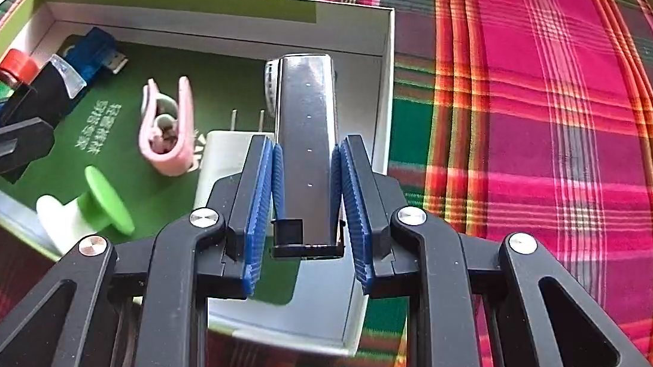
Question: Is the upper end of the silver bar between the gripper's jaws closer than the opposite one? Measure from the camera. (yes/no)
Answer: No

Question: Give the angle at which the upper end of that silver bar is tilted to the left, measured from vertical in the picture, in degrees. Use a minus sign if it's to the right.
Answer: 1

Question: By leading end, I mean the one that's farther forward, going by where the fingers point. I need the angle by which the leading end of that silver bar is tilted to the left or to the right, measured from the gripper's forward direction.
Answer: 1 degree left

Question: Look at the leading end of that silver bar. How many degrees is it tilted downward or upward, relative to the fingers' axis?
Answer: 36 degrees up

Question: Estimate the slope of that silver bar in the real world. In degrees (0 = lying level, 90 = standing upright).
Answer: 1 degree

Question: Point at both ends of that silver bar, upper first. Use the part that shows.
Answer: 306,54 and 311,257

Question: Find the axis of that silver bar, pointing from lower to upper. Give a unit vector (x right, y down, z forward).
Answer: x=-0.04, y=-0.94, z=0.33

